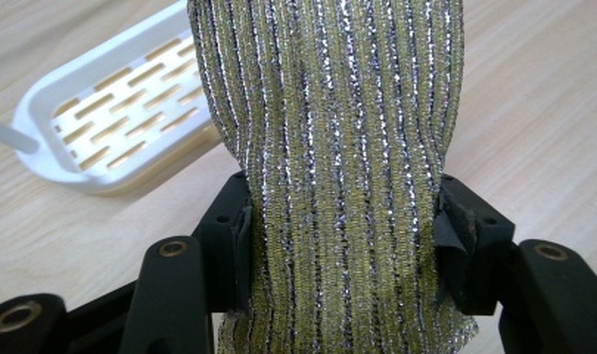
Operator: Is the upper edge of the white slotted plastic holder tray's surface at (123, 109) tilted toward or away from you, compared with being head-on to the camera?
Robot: Away from me.
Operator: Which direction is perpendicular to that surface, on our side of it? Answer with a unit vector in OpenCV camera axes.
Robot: [-0.01, -0.28, -0.96]
